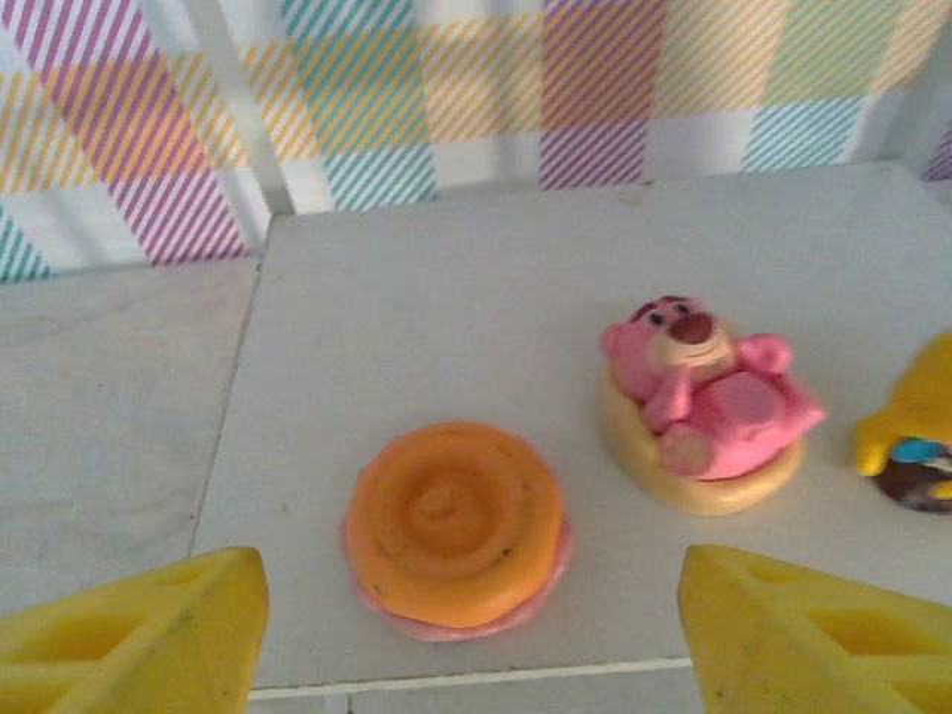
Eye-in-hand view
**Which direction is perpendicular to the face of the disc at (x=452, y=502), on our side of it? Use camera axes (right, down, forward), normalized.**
[0.01, -0.64, -0.77]

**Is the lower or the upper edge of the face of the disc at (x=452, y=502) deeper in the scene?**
upper

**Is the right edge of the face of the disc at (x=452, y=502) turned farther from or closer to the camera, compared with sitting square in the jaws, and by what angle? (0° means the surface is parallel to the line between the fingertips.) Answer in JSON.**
{"direction": "none", "degrees": 0}

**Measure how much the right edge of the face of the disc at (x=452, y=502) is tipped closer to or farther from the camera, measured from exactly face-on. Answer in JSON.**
{"direction": "closer", "degrees": 2}

